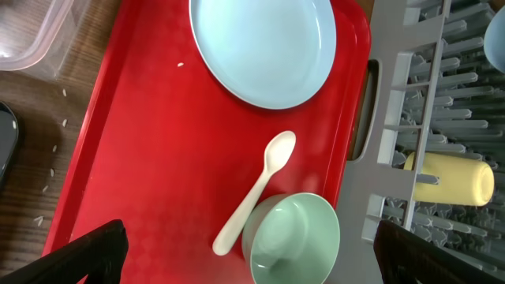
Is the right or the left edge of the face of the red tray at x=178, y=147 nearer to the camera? The left edge.
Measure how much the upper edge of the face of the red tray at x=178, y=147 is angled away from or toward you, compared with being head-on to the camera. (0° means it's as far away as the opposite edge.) 3° toward me.
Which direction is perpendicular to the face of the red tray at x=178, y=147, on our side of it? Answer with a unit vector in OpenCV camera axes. (0.46, 0.03, -0.89)
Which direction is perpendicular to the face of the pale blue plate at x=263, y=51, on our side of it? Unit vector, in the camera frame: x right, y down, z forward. (0.46, 0.03, -0.89)
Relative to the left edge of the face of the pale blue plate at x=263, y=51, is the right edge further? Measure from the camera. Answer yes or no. Yes.
